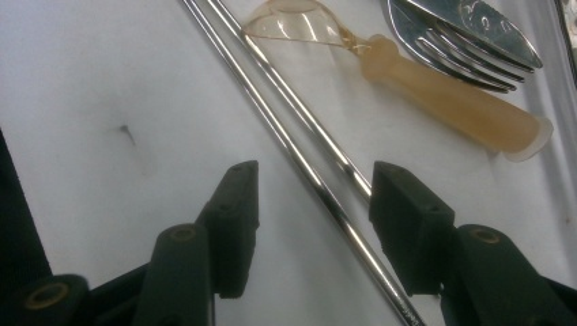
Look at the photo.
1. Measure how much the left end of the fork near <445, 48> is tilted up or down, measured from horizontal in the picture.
Up by 31°
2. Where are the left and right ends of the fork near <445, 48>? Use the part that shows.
<382, 10> and <514, 90>
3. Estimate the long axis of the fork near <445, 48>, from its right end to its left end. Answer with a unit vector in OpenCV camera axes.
(-0.87, -0.50, -0.04)
